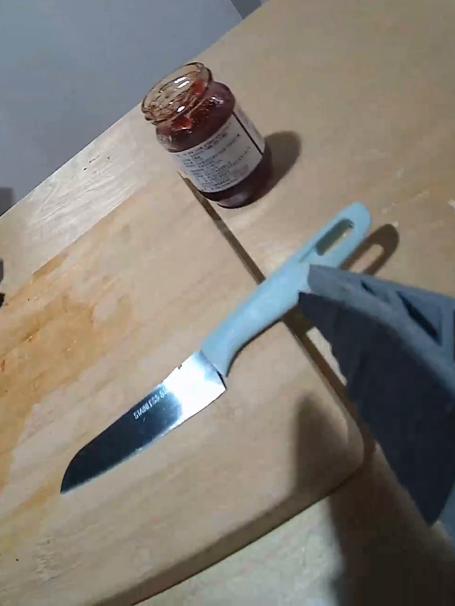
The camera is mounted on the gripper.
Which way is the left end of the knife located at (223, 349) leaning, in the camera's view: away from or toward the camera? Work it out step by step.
Ends: left (62, 494); right (362, 205)
Axis, right to left (right, down, forward): (-0.71, 0.69, 0.10)
Result: away

